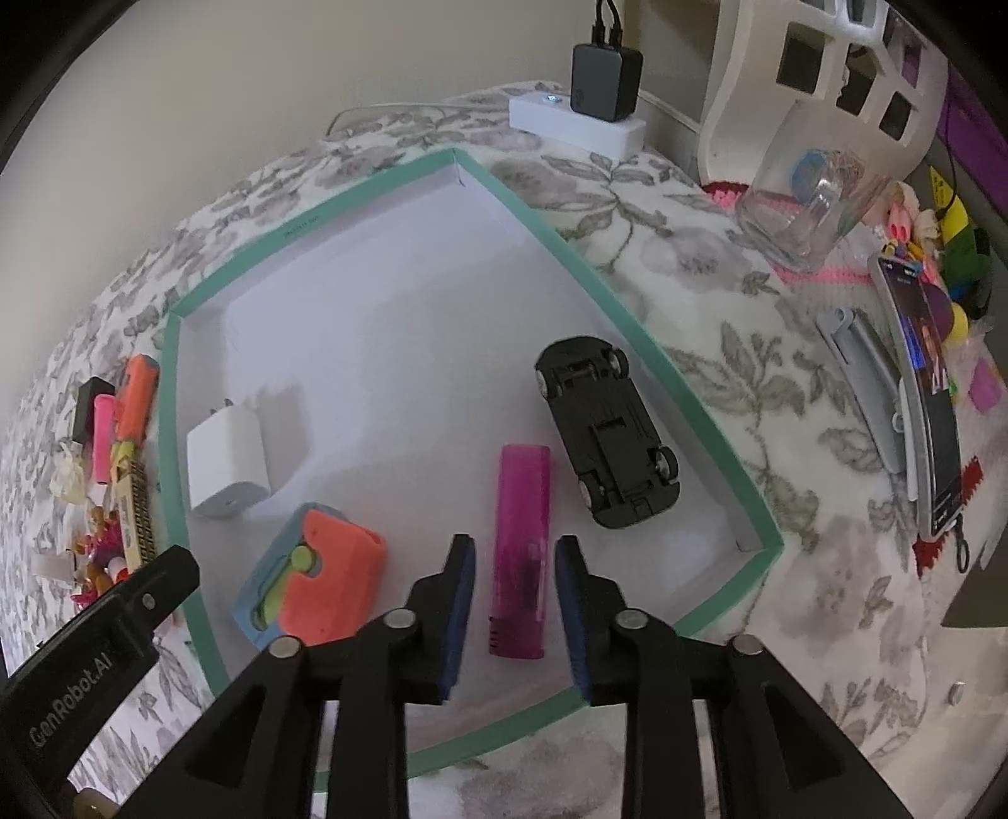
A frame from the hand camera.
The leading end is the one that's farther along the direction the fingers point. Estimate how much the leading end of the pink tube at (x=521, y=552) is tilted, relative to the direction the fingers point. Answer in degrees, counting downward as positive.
-56

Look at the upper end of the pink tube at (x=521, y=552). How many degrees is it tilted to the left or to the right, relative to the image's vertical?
3° right.

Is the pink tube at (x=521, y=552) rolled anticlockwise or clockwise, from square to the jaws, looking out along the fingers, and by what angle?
3° clockwise.

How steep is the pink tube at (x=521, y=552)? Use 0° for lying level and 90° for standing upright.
1°.

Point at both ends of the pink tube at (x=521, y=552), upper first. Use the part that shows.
(x=526, y=444) and (x=516, y=658)

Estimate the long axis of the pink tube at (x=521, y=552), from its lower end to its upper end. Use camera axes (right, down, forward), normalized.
(0.05, -0.91, 0.41)

